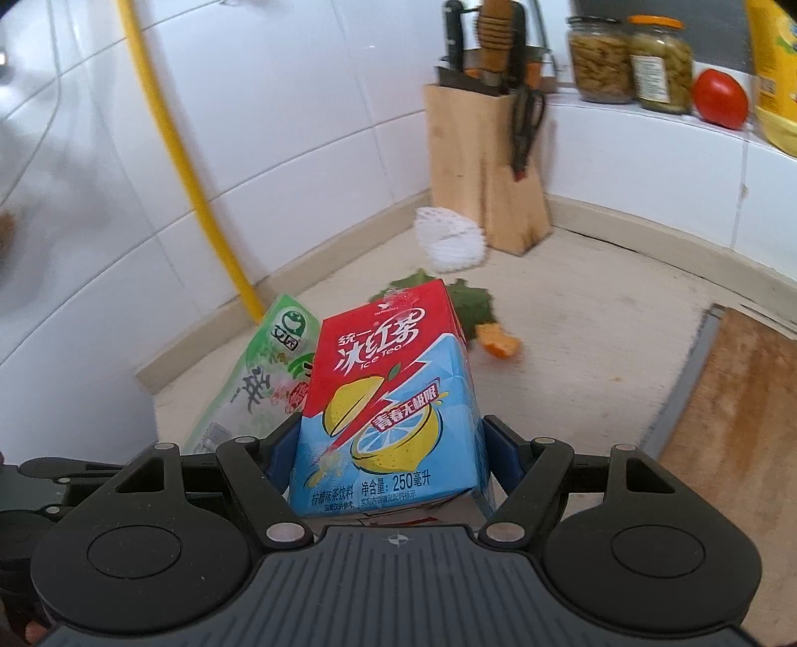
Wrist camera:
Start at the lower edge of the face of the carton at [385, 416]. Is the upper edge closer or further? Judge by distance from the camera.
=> Further
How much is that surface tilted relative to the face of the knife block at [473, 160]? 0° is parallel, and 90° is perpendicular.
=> 84°
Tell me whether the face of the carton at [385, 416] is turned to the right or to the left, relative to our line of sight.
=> Left
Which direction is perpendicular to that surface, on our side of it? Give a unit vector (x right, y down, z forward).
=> [-0.36, -0.73, -0.58]
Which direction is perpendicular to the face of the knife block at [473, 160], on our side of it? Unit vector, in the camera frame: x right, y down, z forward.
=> [-0.75, 0.55, -0.38]
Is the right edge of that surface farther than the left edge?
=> No
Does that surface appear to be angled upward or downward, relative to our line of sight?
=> Down
